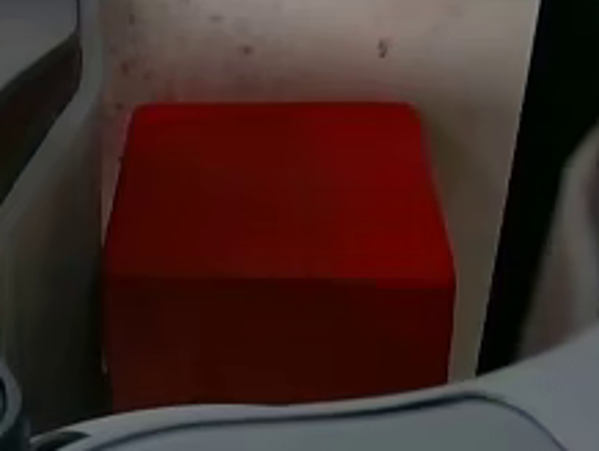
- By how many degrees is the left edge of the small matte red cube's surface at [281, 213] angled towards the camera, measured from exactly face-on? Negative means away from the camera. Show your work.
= Normal (right, down, forward): [0.06, -0.82, -0.57]
Result: 5
